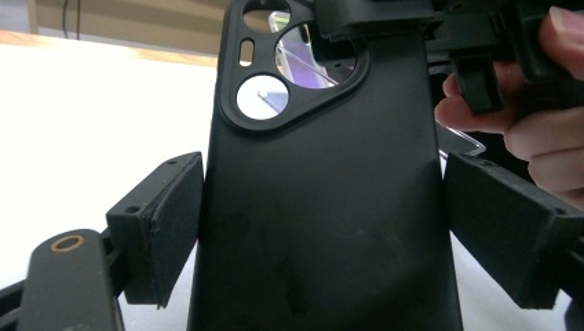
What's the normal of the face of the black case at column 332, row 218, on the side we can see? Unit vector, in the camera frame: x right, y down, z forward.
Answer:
(0.00, -0.28, -0.96)
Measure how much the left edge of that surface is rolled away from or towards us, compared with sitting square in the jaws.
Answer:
0°
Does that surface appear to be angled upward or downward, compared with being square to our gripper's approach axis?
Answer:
Up
